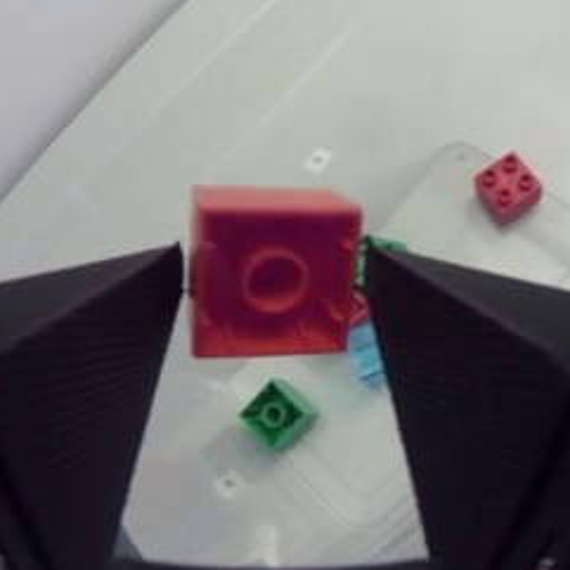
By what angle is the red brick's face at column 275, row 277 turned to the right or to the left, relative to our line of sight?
6° right
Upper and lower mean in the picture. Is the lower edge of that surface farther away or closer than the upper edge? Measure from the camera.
farther away
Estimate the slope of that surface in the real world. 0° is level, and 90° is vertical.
48°
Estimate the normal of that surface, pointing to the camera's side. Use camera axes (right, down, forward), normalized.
[0.12, 0.35, -0.93]
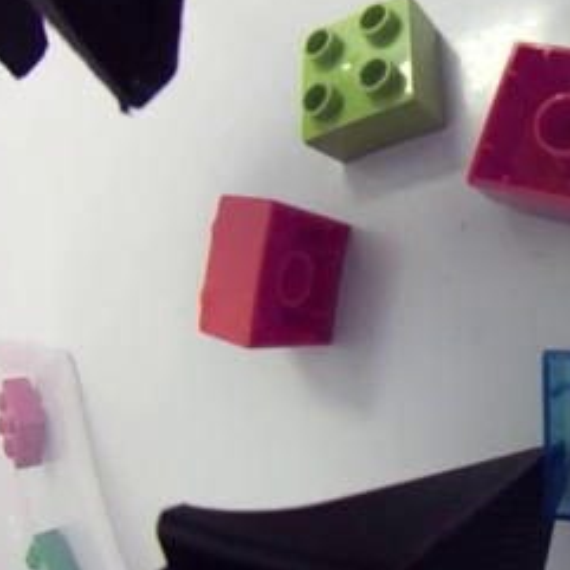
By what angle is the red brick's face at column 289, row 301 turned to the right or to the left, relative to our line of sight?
48° right
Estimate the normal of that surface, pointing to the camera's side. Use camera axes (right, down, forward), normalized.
[0.73, 0.15, -0.67]
